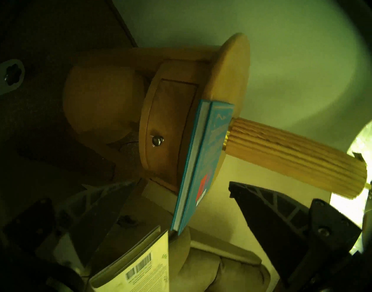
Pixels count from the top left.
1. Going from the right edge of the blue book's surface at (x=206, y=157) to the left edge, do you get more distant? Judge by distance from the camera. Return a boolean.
False
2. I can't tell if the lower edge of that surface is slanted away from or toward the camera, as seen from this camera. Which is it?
Away from the camera.
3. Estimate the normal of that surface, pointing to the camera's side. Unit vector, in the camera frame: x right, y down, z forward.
x=0.87, y=0.32, z=-0.38
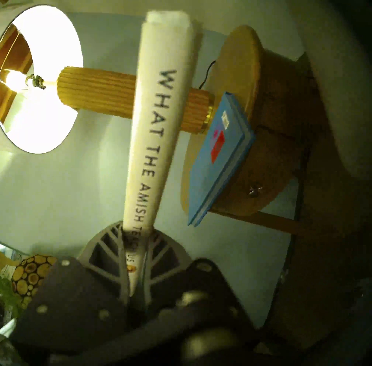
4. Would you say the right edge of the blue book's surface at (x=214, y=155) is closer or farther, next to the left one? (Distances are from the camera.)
Closer.
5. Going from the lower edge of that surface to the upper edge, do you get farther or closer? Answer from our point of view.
Farther.
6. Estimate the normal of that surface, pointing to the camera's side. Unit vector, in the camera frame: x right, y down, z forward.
x=-0.95, y=-0.24, z=-0.20
